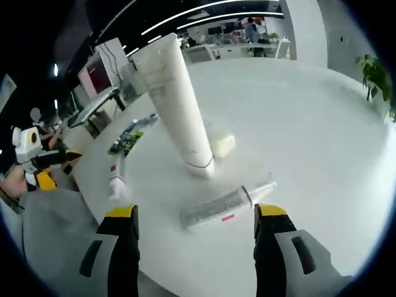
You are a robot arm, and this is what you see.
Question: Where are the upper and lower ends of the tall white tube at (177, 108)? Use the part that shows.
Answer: (151, 39) and (205, 178)

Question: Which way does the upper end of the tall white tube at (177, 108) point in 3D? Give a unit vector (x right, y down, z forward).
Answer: (-0.26, -0.71, -0.65)

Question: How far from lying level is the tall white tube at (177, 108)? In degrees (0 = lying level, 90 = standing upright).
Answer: 87°

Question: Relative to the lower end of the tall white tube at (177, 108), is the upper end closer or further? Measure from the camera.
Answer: Closer

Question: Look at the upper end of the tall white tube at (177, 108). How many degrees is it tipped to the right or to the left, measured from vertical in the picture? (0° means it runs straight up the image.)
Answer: Left by 21°

